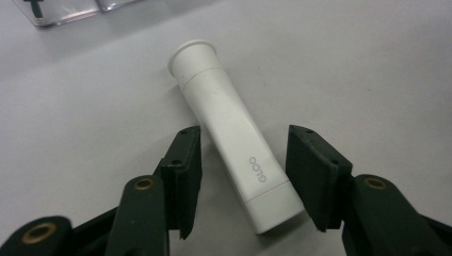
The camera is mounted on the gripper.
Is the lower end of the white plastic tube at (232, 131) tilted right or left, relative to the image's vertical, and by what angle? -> 29° right
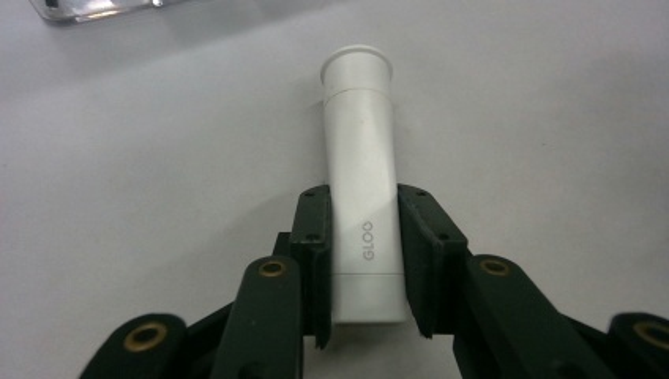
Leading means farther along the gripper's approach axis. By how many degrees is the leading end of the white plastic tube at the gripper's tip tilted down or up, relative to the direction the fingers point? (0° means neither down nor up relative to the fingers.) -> 55° up
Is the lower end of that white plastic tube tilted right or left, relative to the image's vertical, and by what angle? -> 3° right
